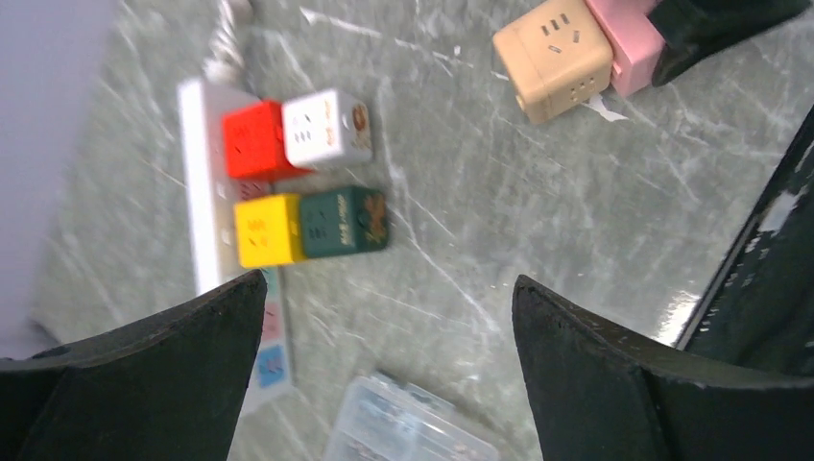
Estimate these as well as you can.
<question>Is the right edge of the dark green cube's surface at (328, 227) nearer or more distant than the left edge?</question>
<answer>Nearer.</answer>
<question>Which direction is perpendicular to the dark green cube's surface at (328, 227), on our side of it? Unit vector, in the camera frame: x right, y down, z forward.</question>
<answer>x=-0.43, y=-0.01, z=-0.90</answer>
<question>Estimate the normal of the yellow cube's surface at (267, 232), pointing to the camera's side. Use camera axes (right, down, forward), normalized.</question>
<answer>x=-0.41, y=0.01, z=-0.91</answer>
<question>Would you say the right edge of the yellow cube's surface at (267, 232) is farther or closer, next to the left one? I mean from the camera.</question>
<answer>Closer.</answer>
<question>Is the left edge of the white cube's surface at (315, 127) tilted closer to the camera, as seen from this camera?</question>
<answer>No.</answer>
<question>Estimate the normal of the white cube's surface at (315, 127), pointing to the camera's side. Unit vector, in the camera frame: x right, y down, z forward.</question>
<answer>x=-0.39, y=0.00, z=-0.92</answer>
